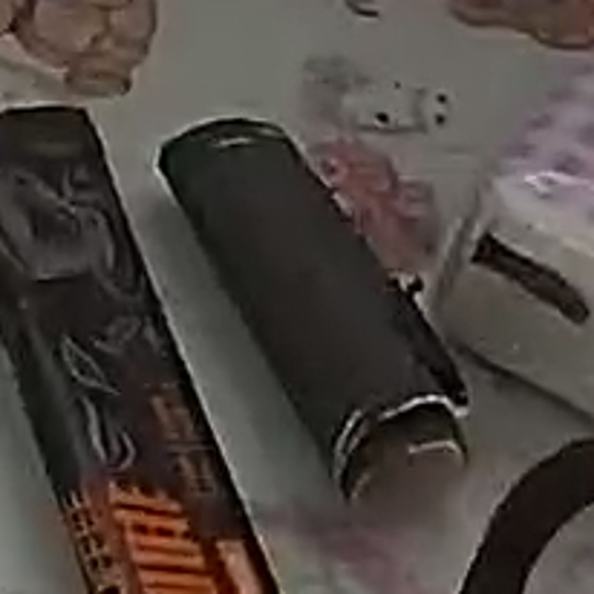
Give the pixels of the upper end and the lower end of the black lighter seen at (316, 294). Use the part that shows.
(205, 115) and (427, 474)

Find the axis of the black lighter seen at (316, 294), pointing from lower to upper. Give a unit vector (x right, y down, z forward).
[-0.42, -0.69, 0.60]

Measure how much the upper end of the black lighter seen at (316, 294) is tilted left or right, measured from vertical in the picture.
32° left

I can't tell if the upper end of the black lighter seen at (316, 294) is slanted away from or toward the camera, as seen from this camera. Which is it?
Away

